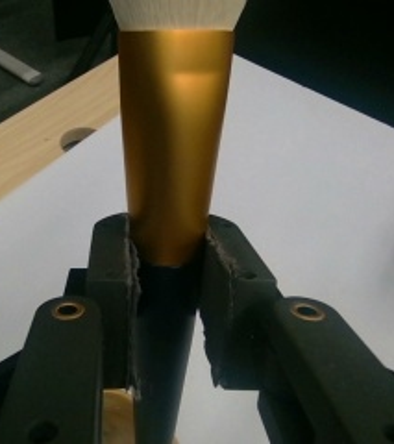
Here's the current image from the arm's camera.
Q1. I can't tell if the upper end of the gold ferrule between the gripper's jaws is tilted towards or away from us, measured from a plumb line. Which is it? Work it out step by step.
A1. Ends: upper x=176, y=30; lower x=165, y=264
Axis, lower to upper (right, down, forward): (0.07, -0.89, -0.45)
Up: (0.24, -0.60, -0.76)
Result: Away.

